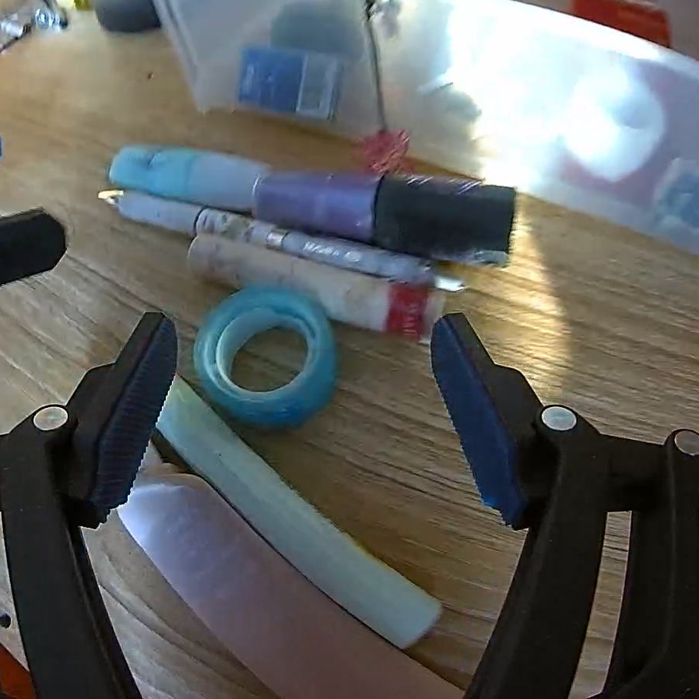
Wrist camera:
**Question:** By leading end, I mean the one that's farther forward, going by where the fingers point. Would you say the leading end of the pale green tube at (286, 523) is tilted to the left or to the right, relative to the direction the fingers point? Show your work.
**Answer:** Ends: left (159, 393); right (427, 632)
Axis, right to left (right, down, forward): [-0.76, -0.59, 0.29]
Fingers: [-0.09, -0.53, 0.84]
Result: to the left

